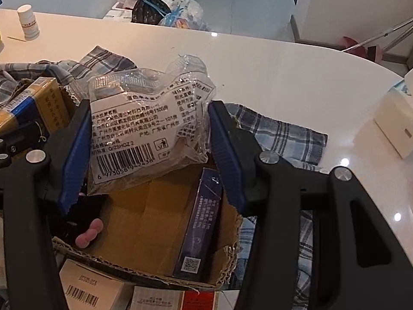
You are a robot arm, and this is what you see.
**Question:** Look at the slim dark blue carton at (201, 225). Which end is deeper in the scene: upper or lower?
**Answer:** the upper end

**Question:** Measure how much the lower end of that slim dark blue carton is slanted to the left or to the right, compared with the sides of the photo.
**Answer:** 16° to the left

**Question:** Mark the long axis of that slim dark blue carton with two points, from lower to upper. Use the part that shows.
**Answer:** (184, 279) and (216, 169)

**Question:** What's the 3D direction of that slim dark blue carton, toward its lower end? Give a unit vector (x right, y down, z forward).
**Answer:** [-0.19, 0.86, -0.48]

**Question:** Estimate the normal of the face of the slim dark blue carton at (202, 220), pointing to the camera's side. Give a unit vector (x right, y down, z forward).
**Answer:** [0.18, -0.45, -0.88]

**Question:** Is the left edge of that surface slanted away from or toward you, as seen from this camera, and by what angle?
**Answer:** 11° toward me

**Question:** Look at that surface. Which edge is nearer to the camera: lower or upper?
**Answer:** the lower edge

